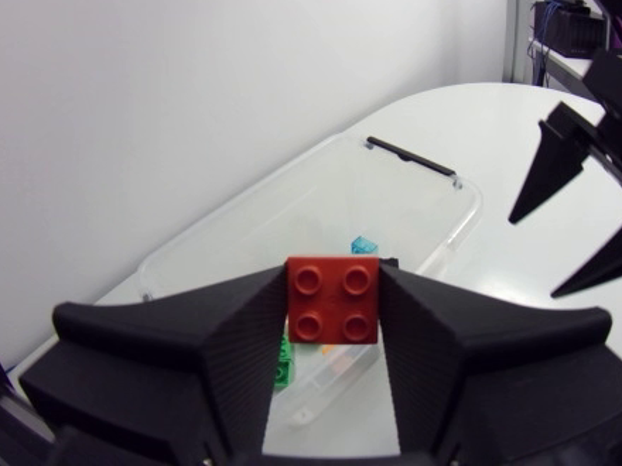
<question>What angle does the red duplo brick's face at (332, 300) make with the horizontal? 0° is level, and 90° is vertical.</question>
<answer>40°</answer>
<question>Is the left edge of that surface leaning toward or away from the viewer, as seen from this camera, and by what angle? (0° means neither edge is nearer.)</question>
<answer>2° away</answer>
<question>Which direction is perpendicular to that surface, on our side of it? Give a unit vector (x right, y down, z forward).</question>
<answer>(-0.11, -0.04, -0.99)</answer>
